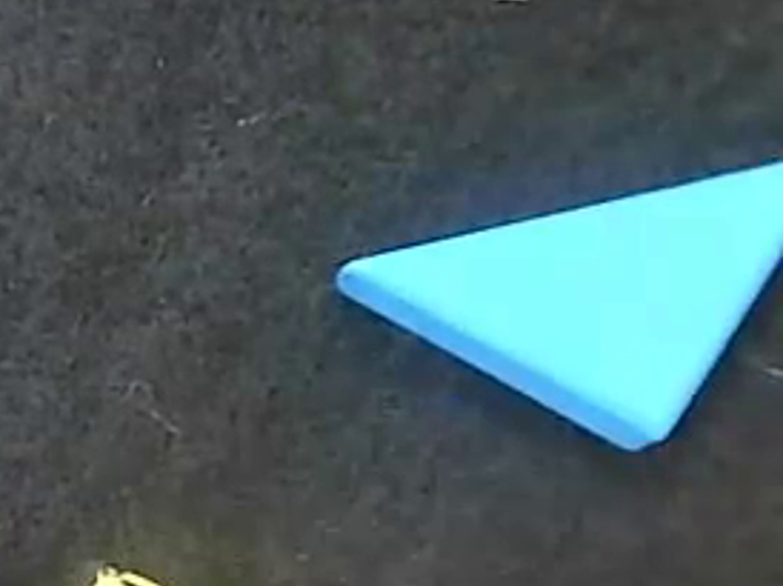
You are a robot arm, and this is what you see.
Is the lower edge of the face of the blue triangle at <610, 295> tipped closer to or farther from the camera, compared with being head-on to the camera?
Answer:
Closer to the camera.
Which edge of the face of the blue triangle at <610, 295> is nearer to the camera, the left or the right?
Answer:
The left edge.
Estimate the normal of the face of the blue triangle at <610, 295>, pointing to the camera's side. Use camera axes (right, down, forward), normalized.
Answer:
[0.09, -0.30, -0.95]
